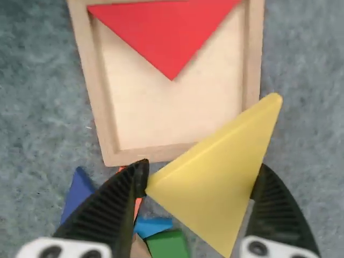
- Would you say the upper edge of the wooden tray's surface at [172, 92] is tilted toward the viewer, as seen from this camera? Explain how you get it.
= Normal (right, down, forward): x=0.08, y=0.39, z=-0.92
Result: yes
